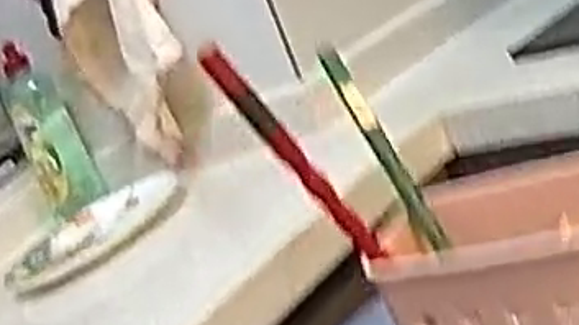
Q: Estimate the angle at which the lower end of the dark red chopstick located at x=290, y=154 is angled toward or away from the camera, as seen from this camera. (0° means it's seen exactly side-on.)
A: 4 degrees away
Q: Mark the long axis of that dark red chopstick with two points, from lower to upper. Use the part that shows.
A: x=381, y=259 and x=202, y=48
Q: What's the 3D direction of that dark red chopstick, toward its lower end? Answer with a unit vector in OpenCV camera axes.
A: x=0.66, y=0.75, z=0.07
